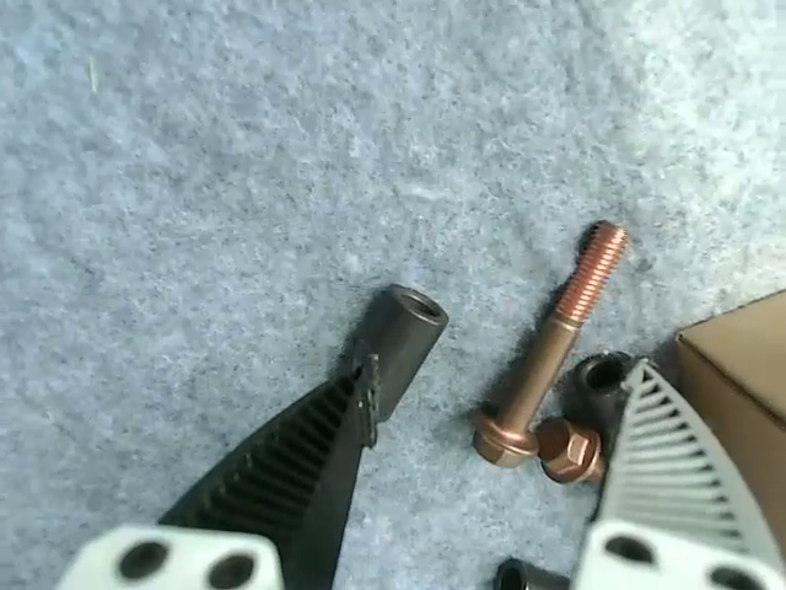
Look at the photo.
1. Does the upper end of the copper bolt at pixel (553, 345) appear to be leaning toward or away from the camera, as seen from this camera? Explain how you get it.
Ends: upper (615, 225); lower (493, 463)
Axis, lower to upper (right, down, forward): (0.38, -0.89, -0.24)
Result: toward the camera
